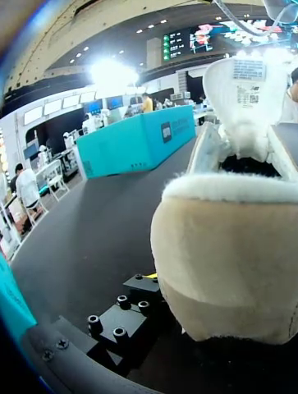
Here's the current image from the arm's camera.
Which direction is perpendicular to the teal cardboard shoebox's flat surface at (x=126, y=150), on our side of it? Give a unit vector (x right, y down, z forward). (-0.46, 0.55, -0.70)
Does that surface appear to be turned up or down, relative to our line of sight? down
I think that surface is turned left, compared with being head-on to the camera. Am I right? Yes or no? yes
